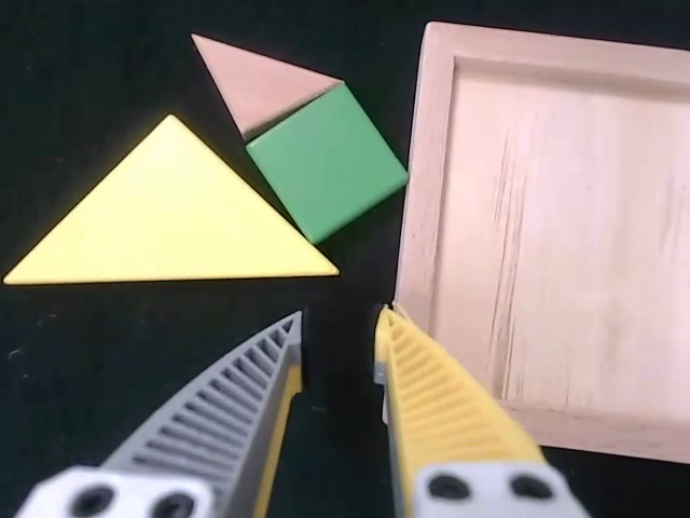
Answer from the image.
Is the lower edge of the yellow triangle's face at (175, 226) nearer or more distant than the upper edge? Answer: nearer
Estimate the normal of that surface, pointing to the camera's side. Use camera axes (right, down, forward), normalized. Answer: (-0.01, -0.12, -0.99)
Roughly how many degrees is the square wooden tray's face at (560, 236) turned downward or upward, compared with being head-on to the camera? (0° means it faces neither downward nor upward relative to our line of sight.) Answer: upward by 10 deg
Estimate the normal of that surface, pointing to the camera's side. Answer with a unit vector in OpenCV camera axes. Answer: (0.00, -0.12, -0.99)
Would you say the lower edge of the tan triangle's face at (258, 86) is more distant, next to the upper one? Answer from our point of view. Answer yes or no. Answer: no
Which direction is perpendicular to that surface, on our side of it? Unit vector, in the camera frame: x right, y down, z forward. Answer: (-0.02, -0.18, -0.98)
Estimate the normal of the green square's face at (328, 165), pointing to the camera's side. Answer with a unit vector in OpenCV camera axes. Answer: (0.01, -0.12, -0.99)
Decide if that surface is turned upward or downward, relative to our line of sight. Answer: upward
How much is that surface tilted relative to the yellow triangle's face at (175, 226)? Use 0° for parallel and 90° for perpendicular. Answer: 1 deg
